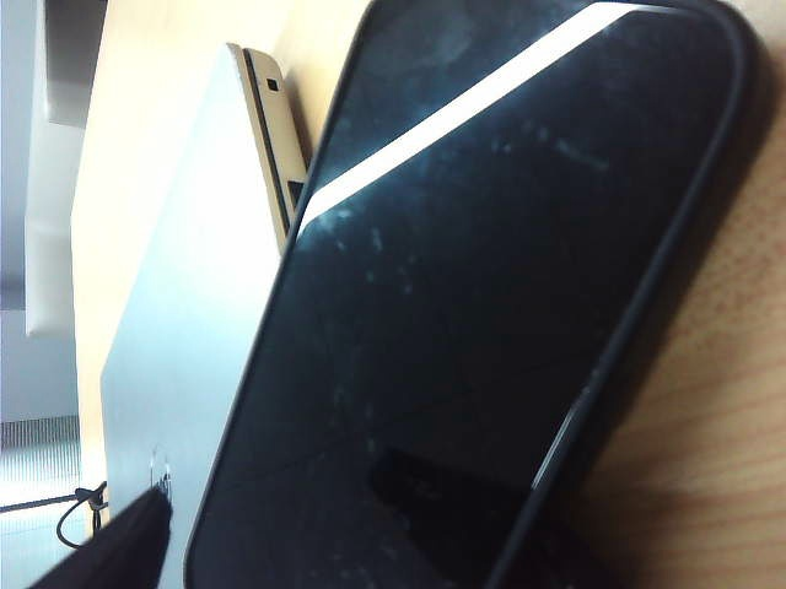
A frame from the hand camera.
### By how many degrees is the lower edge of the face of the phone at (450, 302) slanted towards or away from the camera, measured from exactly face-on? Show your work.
Normal (right, down, forward): [-0.72, -0.08, -0.69]
Result: 5° towards the camera

